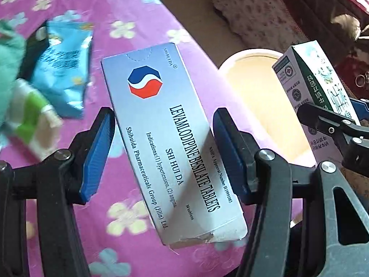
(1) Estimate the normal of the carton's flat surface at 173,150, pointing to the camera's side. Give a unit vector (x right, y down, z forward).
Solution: (0.15, -0.13, -0.98)
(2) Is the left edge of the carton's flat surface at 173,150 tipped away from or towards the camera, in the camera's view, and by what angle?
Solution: towards the camera by 6 deg
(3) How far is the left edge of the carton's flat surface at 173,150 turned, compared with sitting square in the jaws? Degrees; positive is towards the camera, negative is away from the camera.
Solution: 2
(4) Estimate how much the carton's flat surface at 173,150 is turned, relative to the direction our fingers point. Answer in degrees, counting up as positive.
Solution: 44
